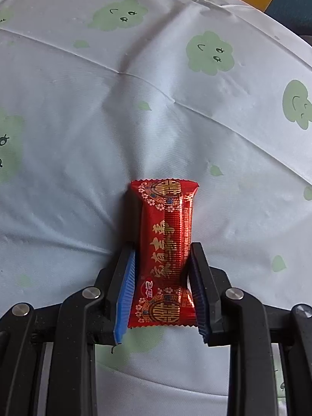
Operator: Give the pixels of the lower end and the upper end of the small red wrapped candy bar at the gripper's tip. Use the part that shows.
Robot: (x=162, y=329) and (x=165, y=178)
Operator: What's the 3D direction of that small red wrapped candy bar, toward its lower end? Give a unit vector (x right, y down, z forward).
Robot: [-0.03, 0.99, -0.11]
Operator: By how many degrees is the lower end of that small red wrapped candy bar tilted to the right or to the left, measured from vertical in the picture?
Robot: To the left by 1 degree
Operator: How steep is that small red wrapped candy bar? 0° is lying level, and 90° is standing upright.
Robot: 5 degrees
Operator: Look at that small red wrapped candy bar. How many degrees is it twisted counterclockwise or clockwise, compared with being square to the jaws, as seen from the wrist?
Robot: Clockwise by 1 degree
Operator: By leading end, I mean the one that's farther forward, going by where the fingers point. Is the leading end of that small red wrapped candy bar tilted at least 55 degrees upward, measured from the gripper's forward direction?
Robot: Yes
